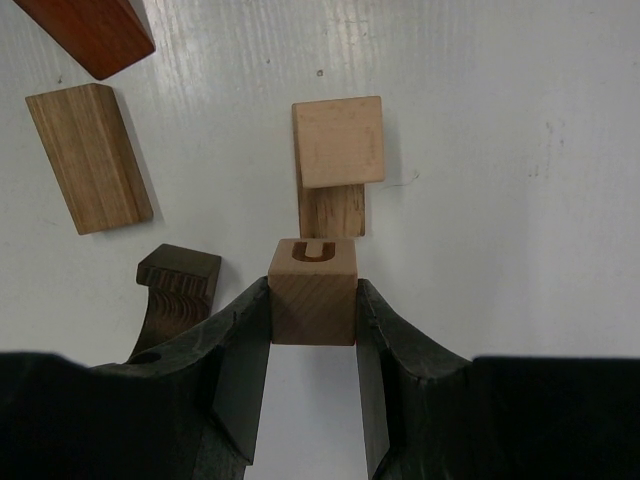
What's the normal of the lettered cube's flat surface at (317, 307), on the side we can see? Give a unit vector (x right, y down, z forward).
(-0.03, 0.38, -0.92)
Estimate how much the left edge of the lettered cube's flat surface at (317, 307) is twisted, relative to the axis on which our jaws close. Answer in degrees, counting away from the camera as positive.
0
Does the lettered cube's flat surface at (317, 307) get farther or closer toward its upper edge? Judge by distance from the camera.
Closer
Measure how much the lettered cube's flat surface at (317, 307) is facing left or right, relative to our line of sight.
Left by 2 degrees
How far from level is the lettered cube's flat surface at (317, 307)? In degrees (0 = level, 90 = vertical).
7 degrees
